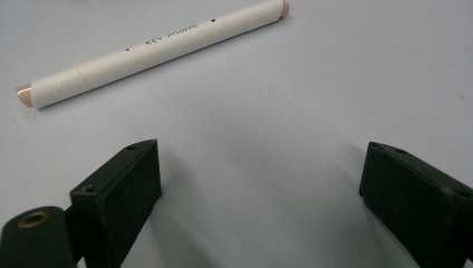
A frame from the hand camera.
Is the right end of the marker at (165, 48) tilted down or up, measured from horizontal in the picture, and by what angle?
up by 19 degrees
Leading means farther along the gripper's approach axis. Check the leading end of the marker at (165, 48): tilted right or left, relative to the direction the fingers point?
right
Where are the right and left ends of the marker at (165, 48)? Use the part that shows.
(289, 5) and (20, 99)
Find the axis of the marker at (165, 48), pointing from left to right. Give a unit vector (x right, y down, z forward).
x=0.88, y=-0.41, z=0.22
